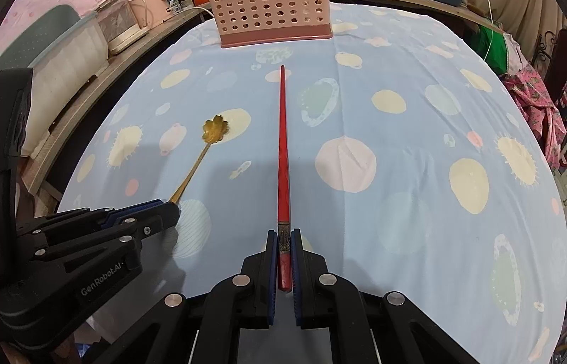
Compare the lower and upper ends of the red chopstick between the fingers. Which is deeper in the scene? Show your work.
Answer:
Ends: upper (x=282, y=65); lower (x=284, y=291)
Axis, lower to upper (right, down, forward): x=-0.01, y=-0.81, z=0.59
Result: The upper end
